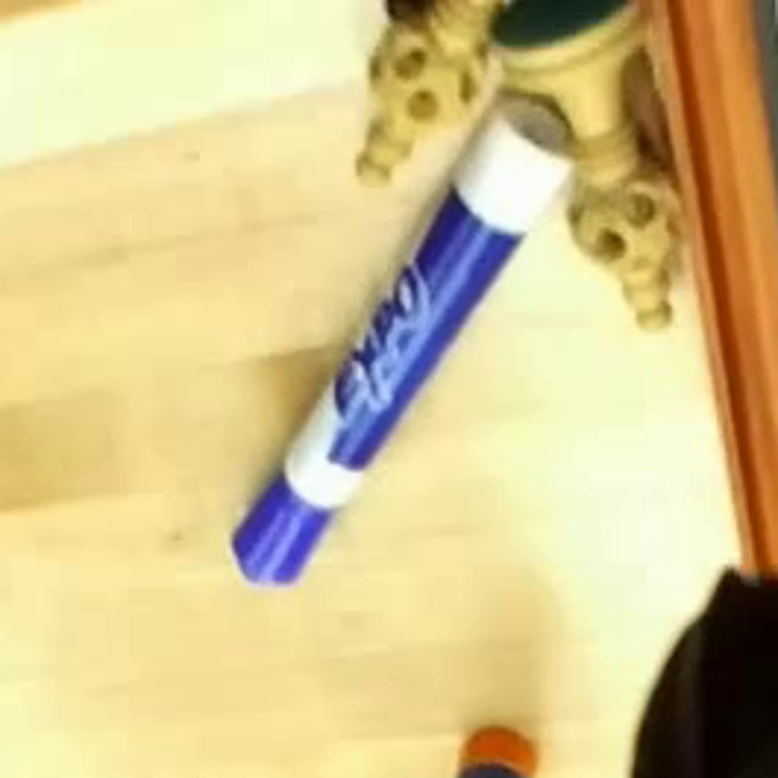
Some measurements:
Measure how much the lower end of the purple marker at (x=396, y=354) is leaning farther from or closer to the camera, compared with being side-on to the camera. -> 31 degrees farther from the camera.
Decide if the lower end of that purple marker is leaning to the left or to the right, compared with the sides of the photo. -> To the left.
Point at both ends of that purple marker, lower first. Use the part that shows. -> (x=250, y=578) and (x=552, y=112)
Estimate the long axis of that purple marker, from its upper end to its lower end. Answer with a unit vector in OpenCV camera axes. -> [-0.48, 0.71, 0.52]
